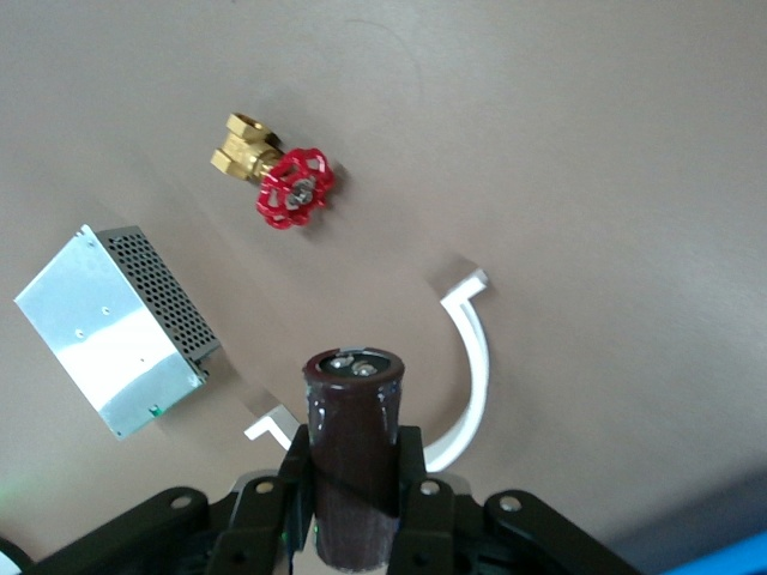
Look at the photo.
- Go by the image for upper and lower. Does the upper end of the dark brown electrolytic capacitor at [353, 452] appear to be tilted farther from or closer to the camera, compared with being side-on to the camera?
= closer to the camera
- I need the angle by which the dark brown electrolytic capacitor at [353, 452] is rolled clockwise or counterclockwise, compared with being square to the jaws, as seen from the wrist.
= 0°
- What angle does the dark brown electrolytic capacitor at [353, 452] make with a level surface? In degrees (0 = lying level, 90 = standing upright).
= 4°
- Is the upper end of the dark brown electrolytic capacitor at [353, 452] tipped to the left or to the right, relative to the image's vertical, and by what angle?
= 2° to the left
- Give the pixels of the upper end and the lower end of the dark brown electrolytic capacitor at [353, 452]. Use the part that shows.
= [350, 348] and [357, 571]
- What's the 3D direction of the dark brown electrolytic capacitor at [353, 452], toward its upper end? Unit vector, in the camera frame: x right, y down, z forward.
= x=-0.01, y=-0.99, z=-0.17
